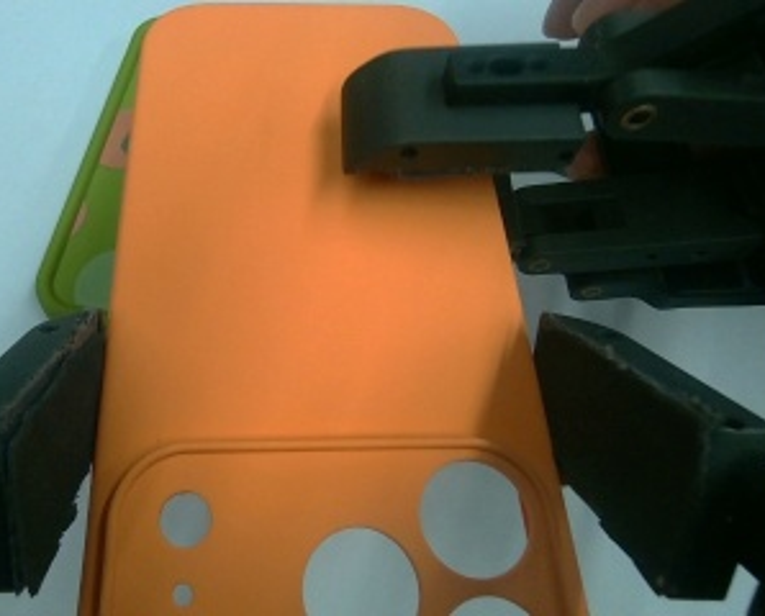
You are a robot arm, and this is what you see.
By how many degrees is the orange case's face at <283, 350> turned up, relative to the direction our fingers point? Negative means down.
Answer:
42
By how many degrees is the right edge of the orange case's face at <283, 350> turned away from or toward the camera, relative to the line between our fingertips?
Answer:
1 degree away.
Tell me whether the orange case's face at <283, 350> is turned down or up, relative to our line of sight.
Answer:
Up.
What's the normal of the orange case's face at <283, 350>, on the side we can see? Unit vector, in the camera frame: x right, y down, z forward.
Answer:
[0.20, -0.42, -0.89]
